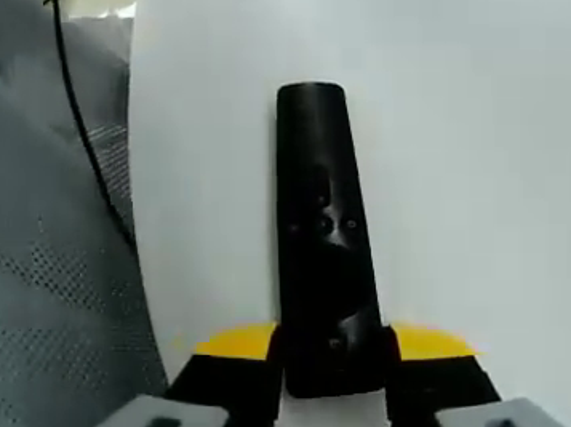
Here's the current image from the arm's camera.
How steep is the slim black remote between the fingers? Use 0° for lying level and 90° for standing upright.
3 degrees
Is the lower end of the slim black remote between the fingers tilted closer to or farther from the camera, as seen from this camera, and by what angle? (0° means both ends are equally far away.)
Closer by 22 degrees
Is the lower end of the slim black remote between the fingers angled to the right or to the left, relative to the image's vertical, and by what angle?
Right by 4 degrees
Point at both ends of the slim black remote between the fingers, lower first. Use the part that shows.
(336, 395) and (314, 83)
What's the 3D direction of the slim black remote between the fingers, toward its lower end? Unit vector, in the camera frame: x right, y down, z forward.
x=0.02, y=0.92, z=-0.38
